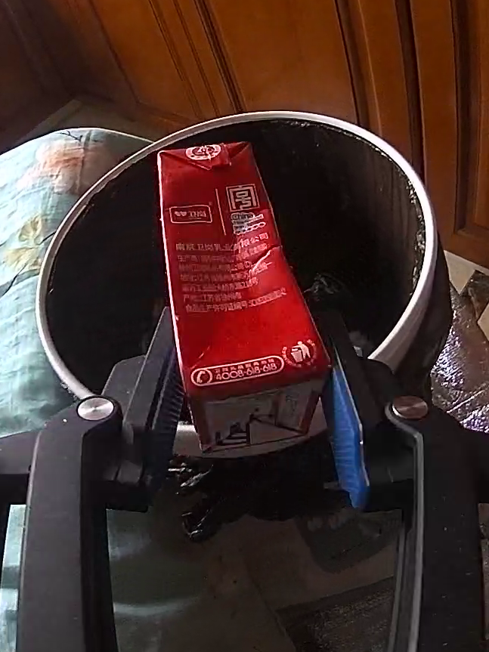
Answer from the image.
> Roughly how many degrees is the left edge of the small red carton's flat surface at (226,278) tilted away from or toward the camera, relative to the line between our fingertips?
1 deg toward.
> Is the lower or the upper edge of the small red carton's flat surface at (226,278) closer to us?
Lower.
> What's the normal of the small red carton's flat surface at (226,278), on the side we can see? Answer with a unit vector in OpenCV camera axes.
x=0.01, y=-0.56, z=-0.83
